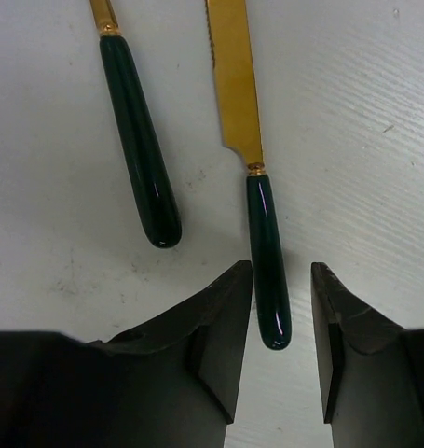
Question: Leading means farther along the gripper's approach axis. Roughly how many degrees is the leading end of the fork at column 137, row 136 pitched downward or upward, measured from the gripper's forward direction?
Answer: 51° up.

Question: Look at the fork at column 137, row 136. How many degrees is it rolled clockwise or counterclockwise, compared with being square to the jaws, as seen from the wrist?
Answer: 12° CCW.

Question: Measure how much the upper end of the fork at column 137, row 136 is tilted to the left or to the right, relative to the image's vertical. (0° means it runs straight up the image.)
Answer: 15° left.

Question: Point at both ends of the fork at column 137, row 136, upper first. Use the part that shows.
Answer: column 101, row 0 and column 167, row 248

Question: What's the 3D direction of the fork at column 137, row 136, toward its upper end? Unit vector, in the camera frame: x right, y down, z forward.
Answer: x=-0.22, y=-0.96, z=-0.15

